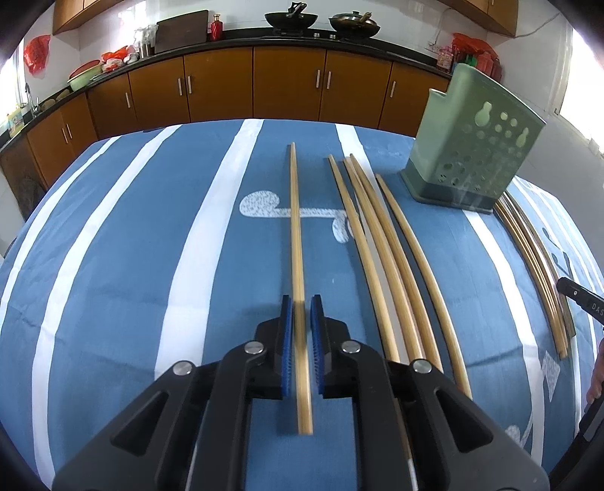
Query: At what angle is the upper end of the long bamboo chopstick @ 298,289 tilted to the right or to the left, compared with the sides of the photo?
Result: 2 degrees to the left.
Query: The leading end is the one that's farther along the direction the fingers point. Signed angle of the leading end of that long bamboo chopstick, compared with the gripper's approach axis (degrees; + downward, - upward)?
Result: -36
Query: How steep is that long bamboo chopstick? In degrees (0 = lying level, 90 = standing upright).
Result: 1 degree.
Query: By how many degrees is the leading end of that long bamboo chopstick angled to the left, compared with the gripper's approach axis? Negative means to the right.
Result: 3
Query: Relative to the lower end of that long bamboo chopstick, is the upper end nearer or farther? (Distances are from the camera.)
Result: Farther.
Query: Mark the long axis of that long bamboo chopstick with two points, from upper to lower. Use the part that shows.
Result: 292,142 and 305,435
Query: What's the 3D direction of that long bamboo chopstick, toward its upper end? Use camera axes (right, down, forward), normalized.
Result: x=-0.04, y=-0.77, z=0.63
